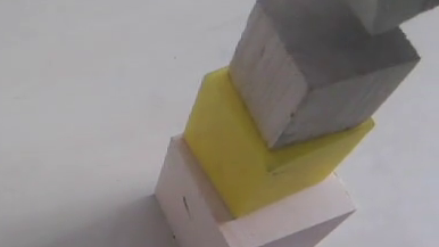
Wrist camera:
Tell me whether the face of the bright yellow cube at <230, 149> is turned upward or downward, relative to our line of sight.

Down.

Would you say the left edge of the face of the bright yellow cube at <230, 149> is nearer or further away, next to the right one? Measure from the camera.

Further away.

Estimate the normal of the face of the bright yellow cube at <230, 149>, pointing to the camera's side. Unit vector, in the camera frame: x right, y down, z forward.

x=-0.82, y=0.33, z=-0.46

